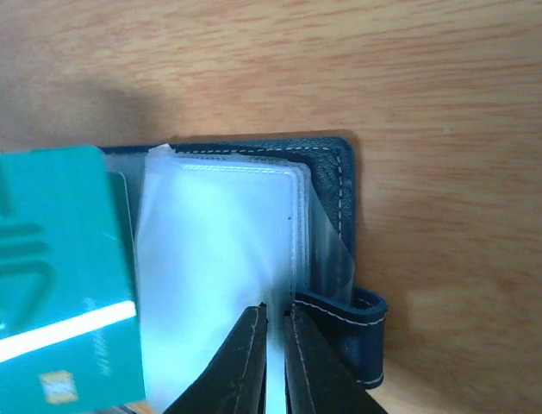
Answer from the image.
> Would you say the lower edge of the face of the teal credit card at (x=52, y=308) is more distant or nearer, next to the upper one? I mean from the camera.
More distant
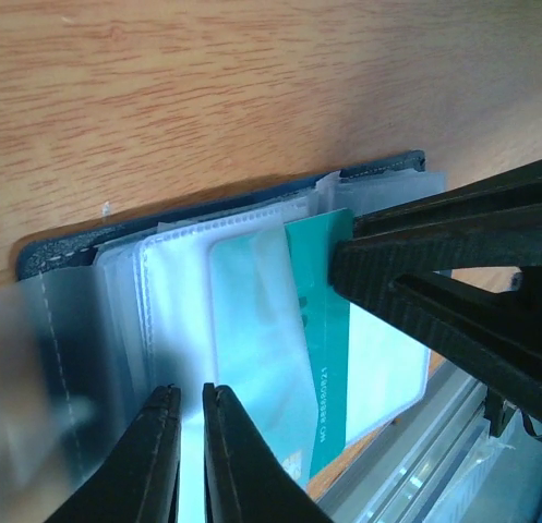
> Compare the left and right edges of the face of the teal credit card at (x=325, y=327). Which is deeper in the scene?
The right edge
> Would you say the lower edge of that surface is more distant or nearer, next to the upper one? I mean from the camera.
More distant
